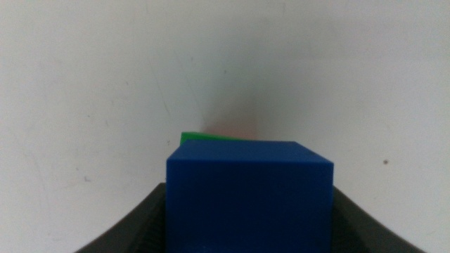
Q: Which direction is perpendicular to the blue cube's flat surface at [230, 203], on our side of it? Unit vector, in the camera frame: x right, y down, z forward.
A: x=0.09, y=0.02, z=-1.00
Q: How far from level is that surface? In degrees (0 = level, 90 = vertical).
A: 7°.
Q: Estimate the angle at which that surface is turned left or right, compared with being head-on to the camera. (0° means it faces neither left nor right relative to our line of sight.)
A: 6° right.
